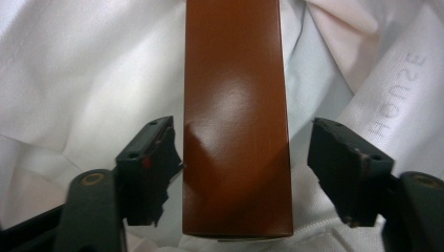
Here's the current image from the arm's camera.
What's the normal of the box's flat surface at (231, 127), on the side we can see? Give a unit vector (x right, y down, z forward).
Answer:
(-0.16, -0.17, -0.97)
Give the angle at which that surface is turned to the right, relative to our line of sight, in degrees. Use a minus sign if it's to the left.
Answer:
-7
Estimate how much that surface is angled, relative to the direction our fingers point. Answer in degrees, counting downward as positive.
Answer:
-28
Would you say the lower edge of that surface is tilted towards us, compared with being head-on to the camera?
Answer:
yes
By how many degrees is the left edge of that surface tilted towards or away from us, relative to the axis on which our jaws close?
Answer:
9 degrees away
